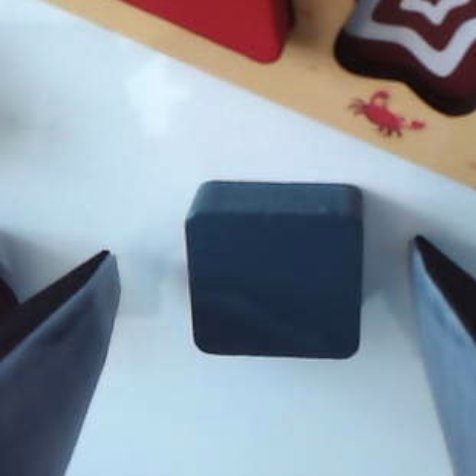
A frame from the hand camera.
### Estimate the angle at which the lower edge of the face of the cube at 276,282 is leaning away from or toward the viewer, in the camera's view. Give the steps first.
Normal (right, down, forward): x=-0.13, y=0.52, z=-0.85
Result: Away by 35 degrees.

